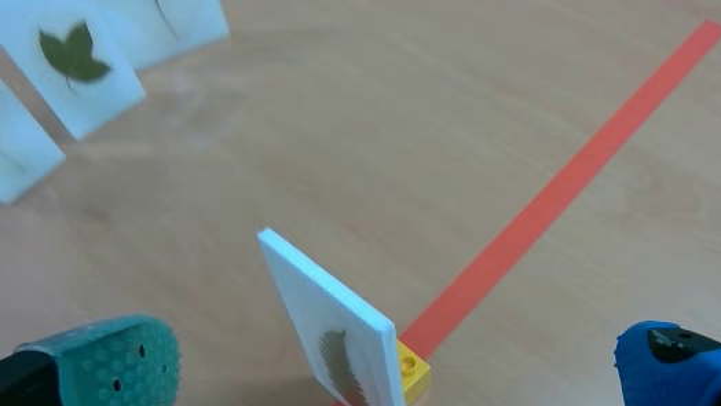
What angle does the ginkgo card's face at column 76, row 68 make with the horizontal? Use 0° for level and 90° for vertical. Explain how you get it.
Normal (right, down, forward): x=0.70, y=0.31, z=-0.64
Up: x=-0.15, y=-0.68, z=-0.72
Result: 82 degrees.

